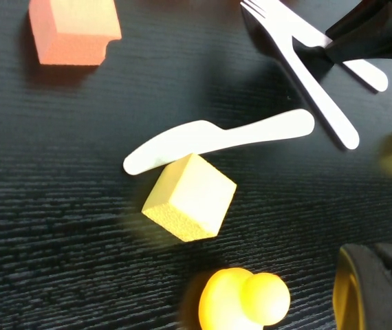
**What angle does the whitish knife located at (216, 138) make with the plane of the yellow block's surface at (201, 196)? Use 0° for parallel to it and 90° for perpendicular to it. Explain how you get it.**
Ends: left (120, 154); right (314, 121)
Axis, right to left (right, down, forward): (-0.79, 0.17, -0.59)
Other normal: (0.53, -0.27, -0.81)
Result: 0 degrees.

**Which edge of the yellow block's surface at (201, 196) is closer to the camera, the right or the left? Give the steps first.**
Normal (right, down, forward): (0.53, -0.27, -0.81)
Result: The left edge.

